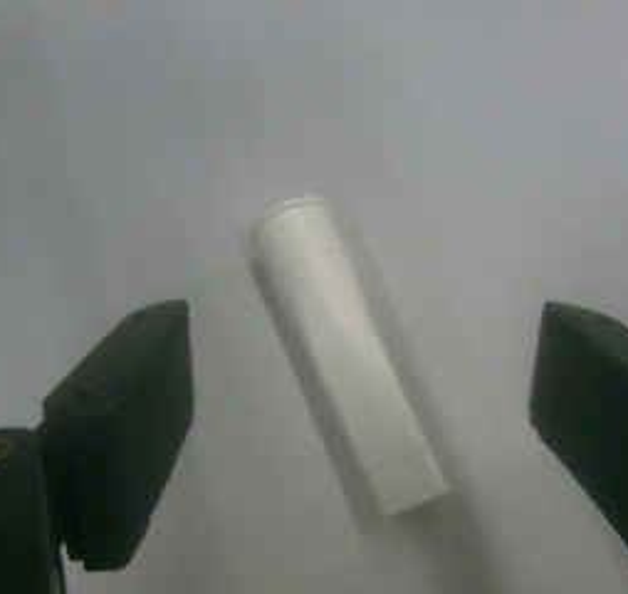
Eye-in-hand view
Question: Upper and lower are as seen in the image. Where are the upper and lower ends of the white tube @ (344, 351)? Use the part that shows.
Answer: (278, 206) and (415, 506)

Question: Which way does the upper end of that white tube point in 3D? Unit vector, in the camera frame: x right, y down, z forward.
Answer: x=-0.39, y=-0.87, z=0.31

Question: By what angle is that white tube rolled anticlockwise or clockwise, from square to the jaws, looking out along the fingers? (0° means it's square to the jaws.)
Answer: Anticlockwise by 28 degrees

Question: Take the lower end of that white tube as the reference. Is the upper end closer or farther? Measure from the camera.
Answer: Farther

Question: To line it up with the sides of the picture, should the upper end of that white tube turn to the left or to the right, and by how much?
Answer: Turn it to the right by 25 degrees

